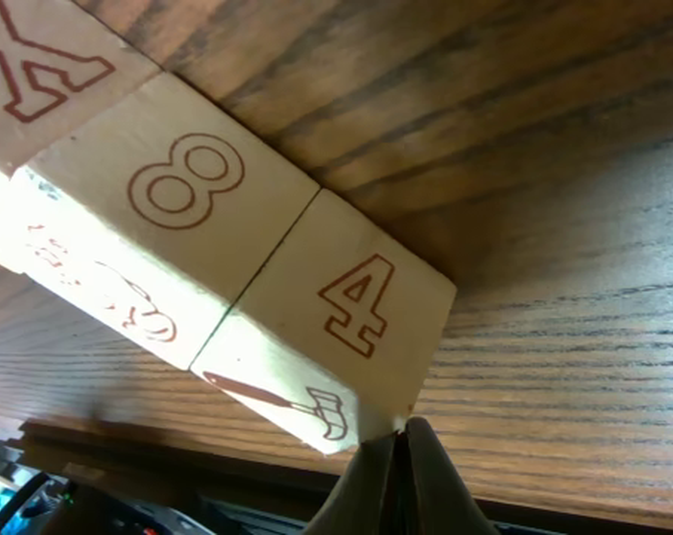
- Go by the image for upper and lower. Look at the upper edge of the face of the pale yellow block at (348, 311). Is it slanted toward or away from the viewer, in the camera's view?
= away
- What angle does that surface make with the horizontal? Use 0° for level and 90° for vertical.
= 83 degrees
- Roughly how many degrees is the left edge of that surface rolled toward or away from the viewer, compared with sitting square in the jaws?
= toward by 27 degrees
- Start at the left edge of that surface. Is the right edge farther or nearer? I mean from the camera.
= farther
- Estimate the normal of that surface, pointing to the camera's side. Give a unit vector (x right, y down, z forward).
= [0.34, -0.37, -0.87]
